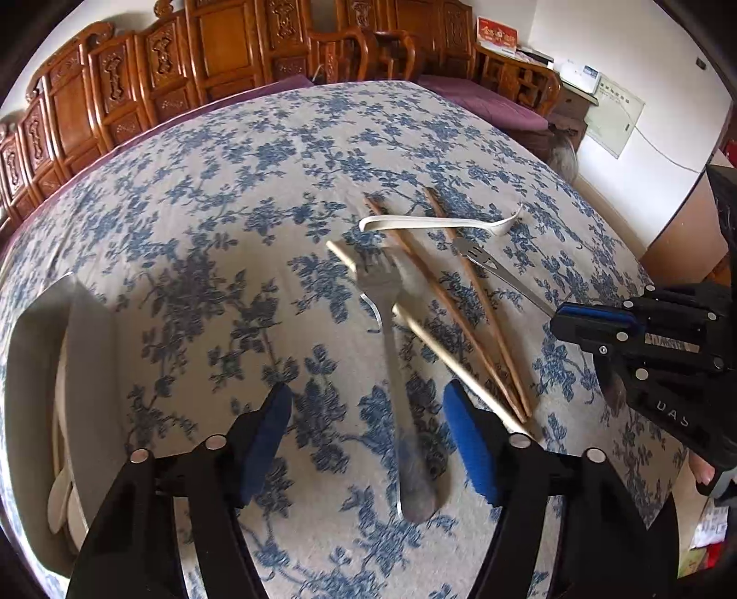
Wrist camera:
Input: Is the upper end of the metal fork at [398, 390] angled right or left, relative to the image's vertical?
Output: left
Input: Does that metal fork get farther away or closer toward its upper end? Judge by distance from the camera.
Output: farther away
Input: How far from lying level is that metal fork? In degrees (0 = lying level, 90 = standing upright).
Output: 2 degrees
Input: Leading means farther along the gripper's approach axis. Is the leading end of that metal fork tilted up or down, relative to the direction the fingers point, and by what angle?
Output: up by 44 degrees
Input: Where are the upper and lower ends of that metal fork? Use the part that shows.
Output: [372, 255] and [420, 523]
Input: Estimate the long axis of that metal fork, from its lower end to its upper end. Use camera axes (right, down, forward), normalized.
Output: [-0.13, -0.82, 0.55]
